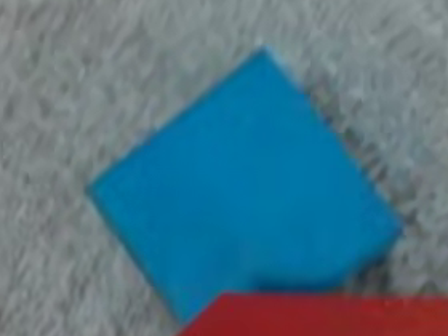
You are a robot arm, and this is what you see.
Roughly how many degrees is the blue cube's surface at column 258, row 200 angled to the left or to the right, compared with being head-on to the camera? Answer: 5° to the left
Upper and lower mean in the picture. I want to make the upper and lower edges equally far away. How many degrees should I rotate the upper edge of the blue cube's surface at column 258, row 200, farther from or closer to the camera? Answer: Turn it 12° closer to the camera
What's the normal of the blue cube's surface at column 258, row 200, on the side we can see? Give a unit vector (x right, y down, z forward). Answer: [-0.12, -0.24, -0.96]
